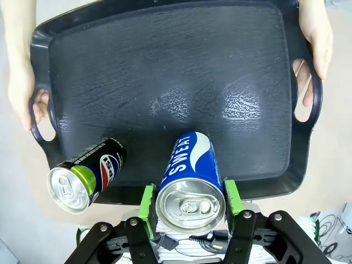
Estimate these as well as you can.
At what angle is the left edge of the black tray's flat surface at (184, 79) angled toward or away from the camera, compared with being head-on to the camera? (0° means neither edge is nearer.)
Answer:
Away by 2 degrees.
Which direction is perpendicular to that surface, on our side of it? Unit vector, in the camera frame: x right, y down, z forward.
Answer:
x=-0.08, y=0.24, z=-0.97
